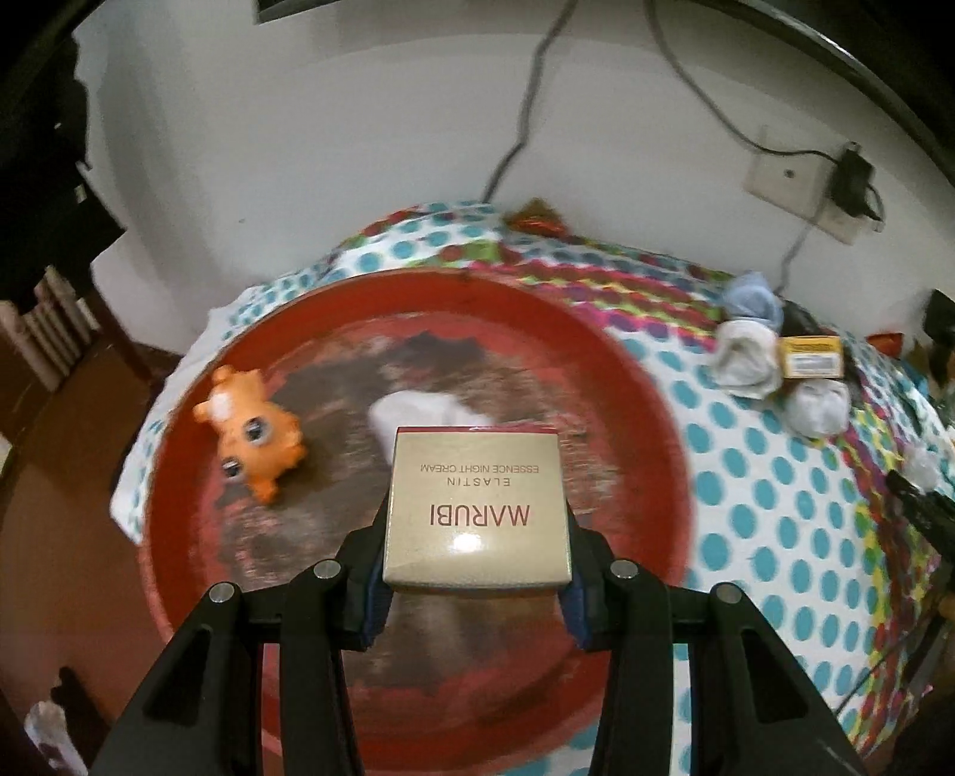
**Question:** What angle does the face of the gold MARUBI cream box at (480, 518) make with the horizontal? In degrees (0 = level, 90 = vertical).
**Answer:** 7 degrees.

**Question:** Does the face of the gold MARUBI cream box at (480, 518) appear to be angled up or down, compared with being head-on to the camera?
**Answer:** Up.

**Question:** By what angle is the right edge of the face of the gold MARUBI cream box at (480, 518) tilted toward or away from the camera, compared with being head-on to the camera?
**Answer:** 1 degree away.

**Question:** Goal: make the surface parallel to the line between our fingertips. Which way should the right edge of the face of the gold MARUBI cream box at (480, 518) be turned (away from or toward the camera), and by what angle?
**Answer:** Turn it 1 degree away from the camera.

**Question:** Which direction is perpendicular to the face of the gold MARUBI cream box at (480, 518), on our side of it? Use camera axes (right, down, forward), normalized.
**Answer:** (0.00, -0.53, -0.85)

